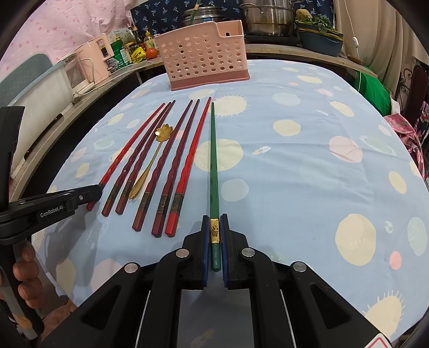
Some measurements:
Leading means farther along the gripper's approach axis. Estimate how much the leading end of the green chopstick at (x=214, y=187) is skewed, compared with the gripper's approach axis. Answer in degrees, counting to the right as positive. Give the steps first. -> Ends: upper (x=212, y=102); lower (x=215, y=272)
Axis, lower to upper (right, down, forward): [-0.02, -0.73, 0.69]
Fingers: [0.01, -0.22, 0.98]
Result: -1
